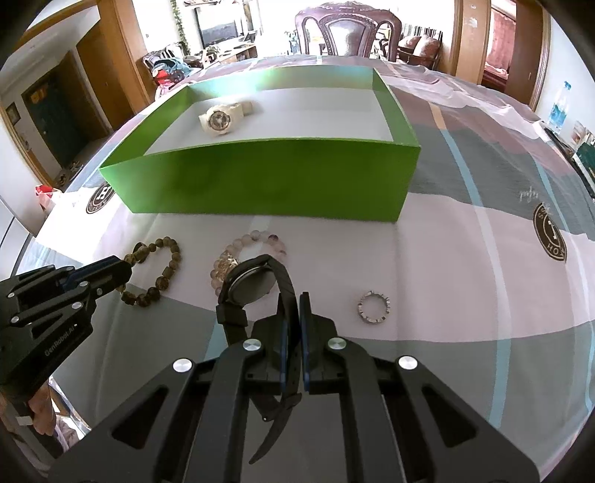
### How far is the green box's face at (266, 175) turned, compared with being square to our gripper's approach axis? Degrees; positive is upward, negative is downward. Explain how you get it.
Normal (right, down, forward): (-0.13, 0.85, -0.52)
Fingers: (-0.02, -0.26, 0.97)
Result: -44

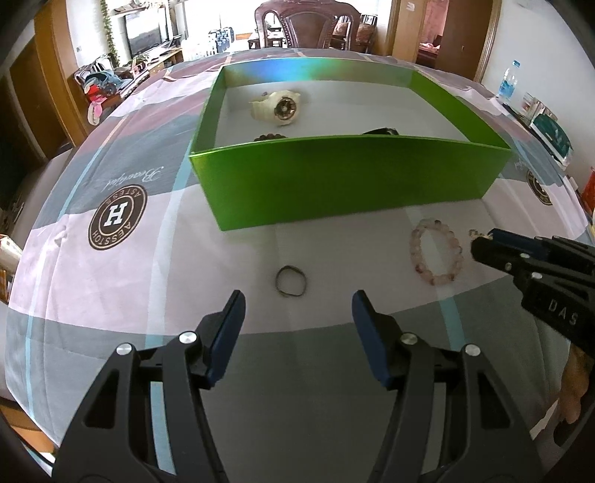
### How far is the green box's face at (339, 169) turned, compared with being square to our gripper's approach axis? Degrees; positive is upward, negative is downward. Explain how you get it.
Normal (right, down, forward): (0.18, 0.85, -0.50)
Fingers: (-0.01, -0.29, 0.96)
Result: -43

